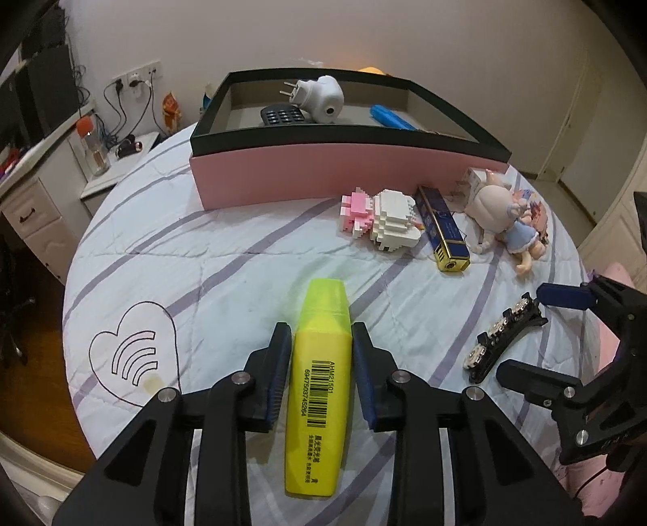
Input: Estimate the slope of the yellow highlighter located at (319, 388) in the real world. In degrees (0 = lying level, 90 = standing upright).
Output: 5°
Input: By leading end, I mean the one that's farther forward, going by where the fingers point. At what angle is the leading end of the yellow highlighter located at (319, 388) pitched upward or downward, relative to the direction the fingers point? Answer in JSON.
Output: {"direction": "up", "degrees": 44}
